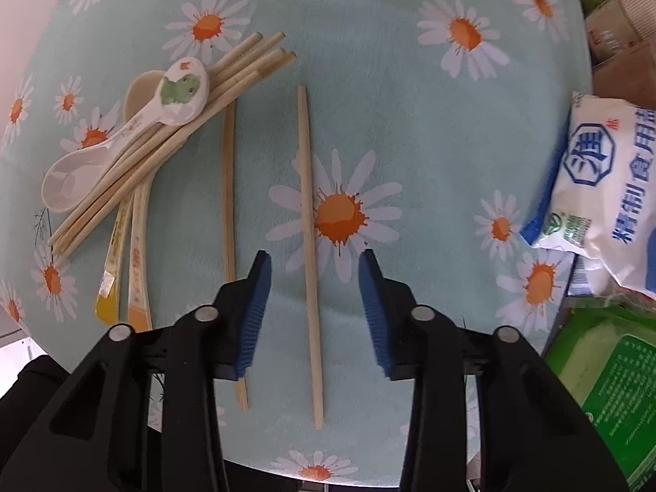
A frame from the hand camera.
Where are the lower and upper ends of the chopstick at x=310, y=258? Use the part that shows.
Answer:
x=319, y=428 and x=301, y=84
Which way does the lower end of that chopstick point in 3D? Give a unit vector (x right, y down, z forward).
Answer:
x=0.05, y=0.99, z=0.15
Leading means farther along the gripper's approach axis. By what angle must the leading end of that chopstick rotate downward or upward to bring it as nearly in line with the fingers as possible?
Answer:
turn it 72 degrees downward
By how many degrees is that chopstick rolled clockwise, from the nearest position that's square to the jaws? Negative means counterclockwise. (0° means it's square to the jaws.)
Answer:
-3
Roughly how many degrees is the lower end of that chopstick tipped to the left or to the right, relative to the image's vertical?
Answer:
3 degrees to the right
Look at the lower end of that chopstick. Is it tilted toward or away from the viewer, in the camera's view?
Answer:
away from the viewer
